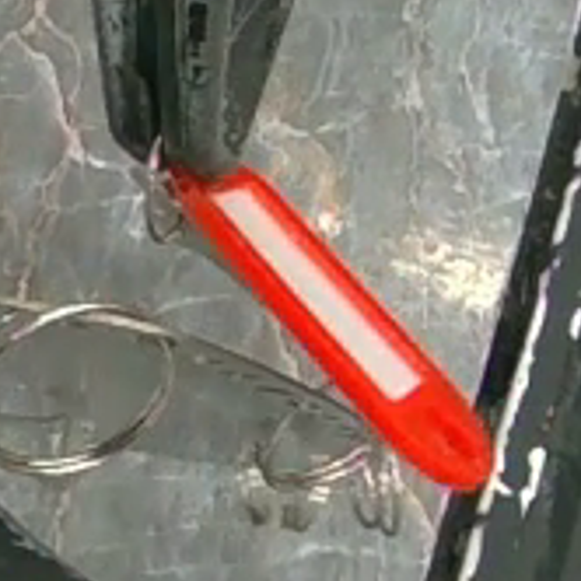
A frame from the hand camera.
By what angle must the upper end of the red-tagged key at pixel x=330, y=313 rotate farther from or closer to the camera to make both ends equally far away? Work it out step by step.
Ends: upper x=185, y=159; lower x=488, y=481
Axis, lower to upper (right, down, forward): (-0.67, -0.74, 0.05)
Result: Turn it 2° closer to the camera
